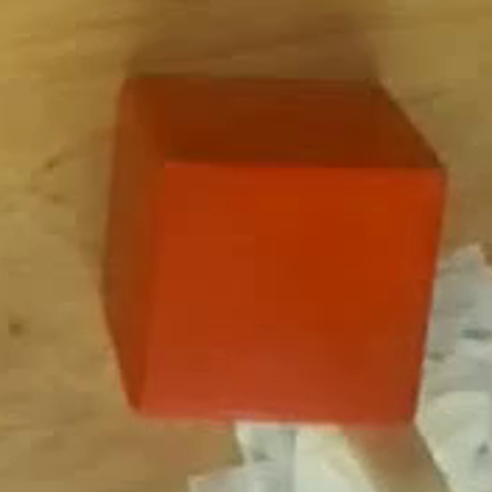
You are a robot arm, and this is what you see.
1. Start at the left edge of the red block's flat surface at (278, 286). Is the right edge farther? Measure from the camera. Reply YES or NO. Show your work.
Normal (right, down, forward): (0.17, 0.43, -0.89)
Result: YES
